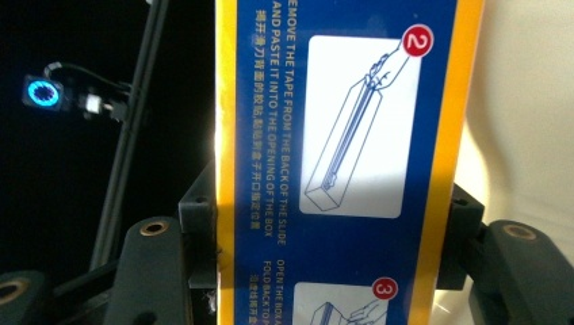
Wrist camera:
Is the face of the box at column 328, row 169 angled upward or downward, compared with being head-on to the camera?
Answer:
down
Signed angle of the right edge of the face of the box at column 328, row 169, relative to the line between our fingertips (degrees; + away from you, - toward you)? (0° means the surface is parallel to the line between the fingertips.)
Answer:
-2
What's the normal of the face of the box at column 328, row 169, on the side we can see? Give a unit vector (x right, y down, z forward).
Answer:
(-0.03, 0.25, -0.97)
